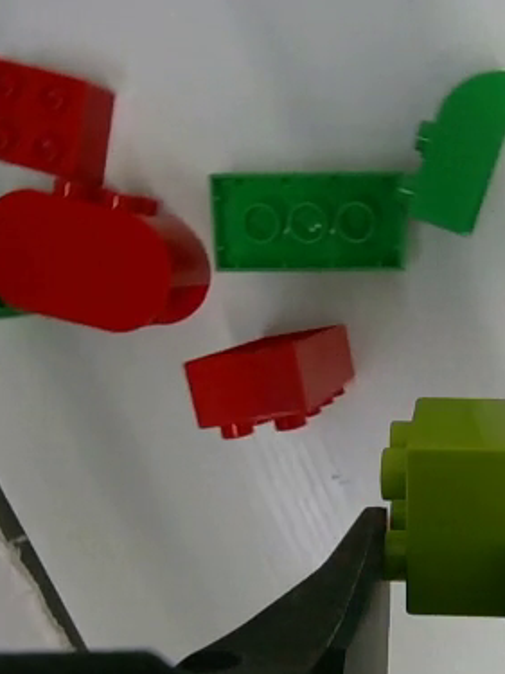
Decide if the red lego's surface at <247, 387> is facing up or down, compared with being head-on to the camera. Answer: down
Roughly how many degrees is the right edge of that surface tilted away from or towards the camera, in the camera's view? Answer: towards the camera by 18 degrees
